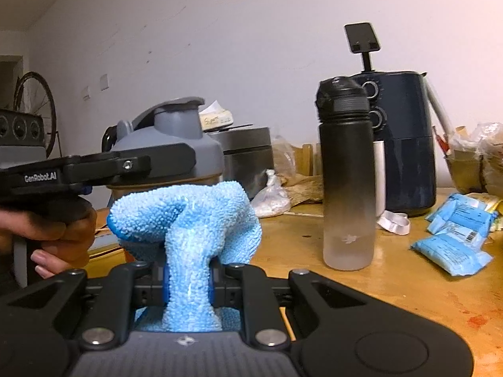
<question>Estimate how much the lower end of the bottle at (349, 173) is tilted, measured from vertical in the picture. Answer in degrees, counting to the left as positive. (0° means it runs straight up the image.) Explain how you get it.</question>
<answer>Ends: lower (347, 270); upper (339, 76)
Result: -2</answer>
